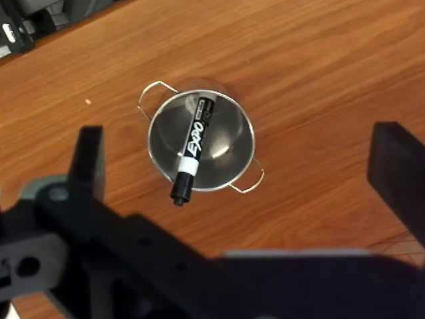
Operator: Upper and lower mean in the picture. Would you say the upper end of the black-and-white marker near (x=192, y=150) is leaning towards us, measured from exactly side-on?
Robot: No
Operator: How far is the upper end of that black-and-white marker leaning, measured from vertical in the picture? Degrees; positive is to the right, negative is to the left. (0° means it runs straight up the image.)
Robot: 15
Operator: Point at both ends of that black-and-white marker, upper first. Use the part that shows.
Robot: (x=207, y=95) and (x=177, y=205)
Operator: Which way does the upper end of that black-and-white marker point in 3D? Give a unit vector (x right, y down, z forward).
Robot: x=0.25, y=-0.94, z=0.25
